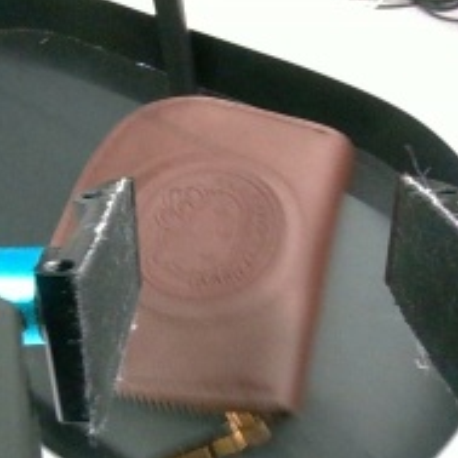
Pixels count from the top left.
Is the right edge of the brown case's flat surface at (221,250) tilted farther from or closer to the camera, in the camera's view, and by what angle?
5 deg closer
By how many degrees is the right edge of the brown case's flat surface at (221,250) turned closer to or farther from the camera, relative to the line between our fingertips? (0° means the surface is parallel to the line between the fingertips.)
5 deg closer
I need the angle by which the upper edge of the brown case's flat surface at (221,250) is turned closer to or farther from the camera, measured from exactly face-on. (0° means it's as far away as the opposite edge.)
28 deg farther
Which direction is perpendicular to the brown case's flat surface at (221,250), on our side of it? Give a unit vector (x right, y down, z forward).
[-0.06, -0.51, -0.86]
